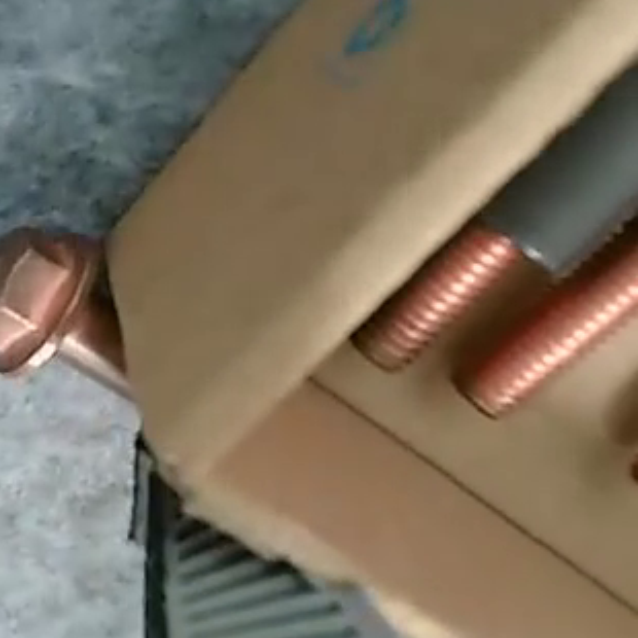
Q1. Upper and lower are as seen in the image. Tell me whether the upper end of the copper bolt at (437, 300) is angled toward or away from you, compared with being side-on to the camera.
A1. Toward.

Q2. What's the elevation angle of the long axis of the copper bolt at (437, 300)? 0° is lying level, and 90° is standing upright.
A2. 11°.

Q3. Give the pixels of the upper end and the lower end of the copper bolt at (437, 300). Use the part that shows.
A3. (502, 233) and (374, 363)

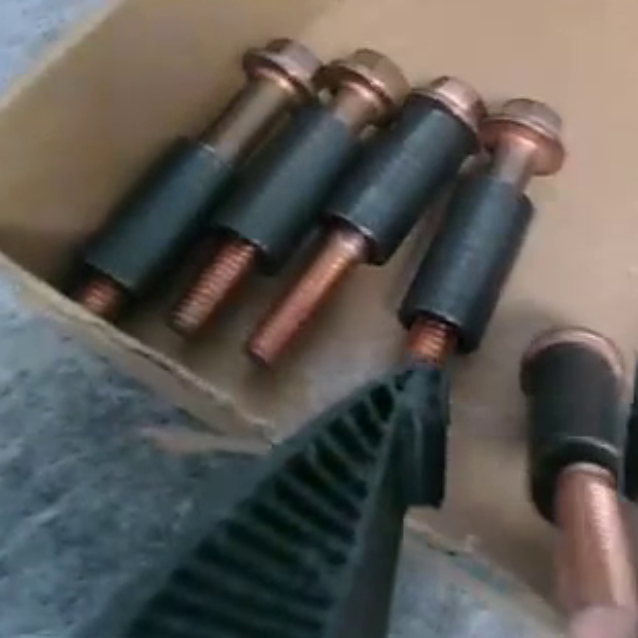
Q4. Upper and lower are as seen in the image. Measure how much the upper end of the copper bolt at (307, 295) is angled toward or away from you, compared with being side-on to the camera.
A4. Away by 10°.

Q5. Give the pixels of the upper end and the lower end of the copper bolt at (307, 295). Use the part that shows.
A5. (358, 232) and (253, 360)

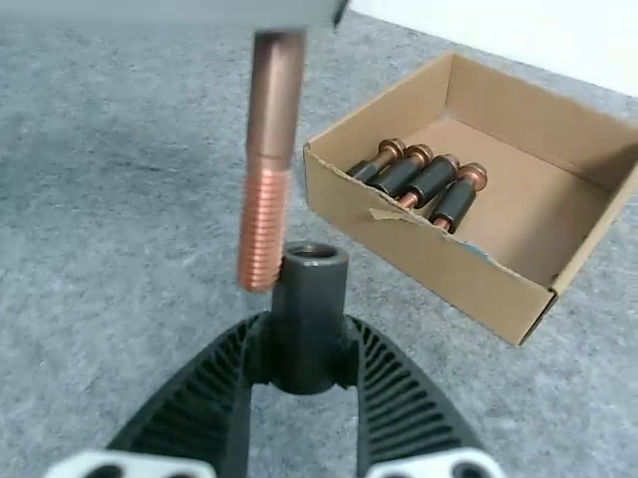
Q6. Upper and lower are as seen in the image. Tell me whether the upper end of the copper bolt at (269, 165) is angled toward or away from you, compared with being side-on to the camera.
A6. Toward.

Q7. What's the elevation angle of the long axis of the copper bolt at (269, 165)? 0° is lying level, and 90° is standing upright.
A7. 62°.

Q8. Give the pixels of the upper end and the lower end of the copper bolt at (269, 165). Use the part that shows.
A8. (285, 27) and (255, 291)

